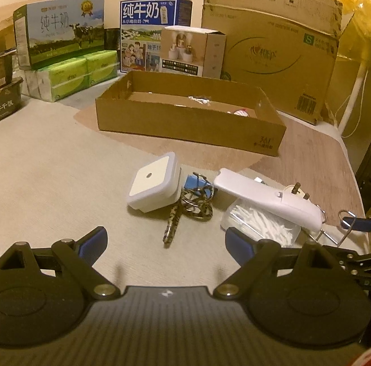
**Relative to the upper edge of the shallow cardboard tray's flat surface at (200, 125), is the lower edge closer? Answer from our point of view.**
no

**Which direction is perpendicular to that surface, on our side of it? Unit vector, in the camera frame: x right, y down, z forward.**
(-0.09, 0.70, -0.71)

